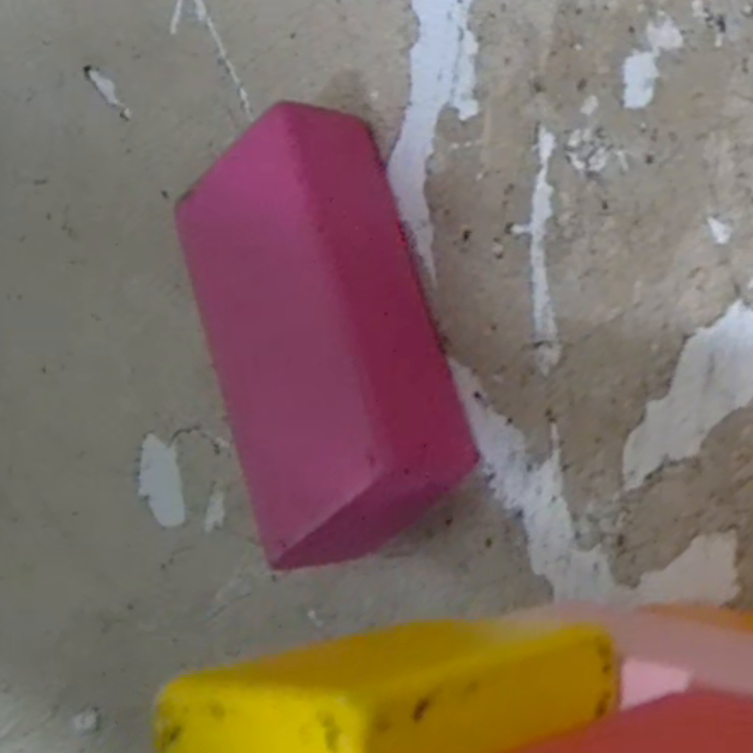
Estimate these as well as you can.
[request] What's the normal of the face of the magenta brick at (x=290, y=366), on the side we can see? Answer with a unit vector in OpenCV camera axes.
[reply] (-0.81, -0.02, -0.59)
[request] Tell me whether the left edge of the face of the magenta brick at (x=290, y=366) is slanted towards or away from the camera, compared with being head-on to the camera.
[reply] Away from the camera
